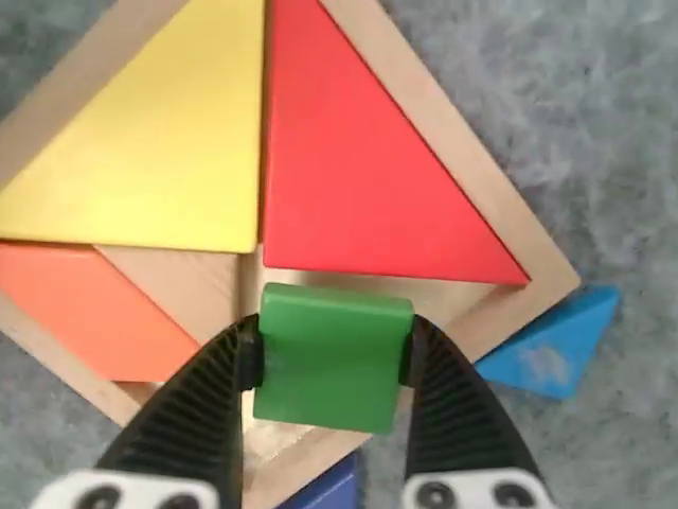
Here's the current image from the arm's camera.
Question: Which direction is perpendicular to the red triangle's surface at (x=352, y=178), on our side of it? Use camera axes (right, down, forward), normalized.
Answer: x=0.08, y=0.30, z=-0.95

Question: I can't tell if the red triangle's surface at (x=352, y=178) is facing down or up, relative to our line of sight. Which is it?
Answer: Down.

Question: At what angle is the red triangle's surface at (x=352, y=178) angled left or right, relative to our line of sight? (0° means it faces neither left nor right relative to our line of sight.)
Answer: Right by 6 degrees.

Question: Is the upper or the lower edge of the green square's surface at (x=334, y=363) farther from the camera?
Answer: Lower.

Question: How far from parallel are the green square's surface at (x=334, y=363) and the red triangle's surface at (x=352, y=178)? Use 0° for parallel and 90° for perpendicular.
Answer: 6 degrees.

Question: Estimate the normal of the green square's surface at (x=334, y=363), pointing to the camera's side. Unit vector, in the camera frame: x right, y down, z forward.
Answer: x=-0.02, y=0.32, z=-0.95

